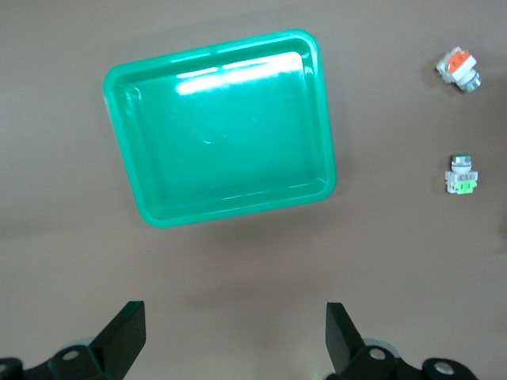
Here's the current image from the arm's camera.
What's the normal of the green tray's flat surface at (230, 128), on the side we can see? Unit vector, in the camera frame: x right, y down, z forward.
[-0.02, 0.24, -0.97]
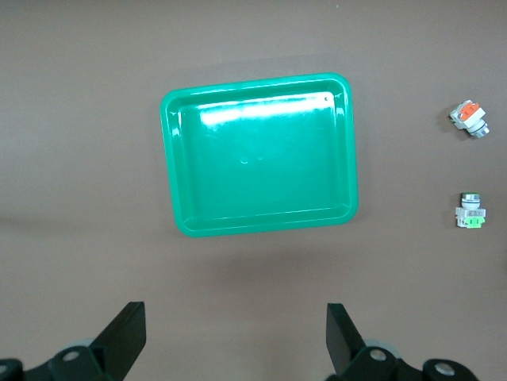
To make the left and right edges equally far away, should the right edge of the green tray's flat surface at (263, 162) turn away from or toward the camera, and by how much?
0°
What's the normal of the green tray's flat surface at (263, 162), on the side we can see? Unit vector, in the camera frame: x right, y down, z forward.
[-0.04, 0.13, -0.99]
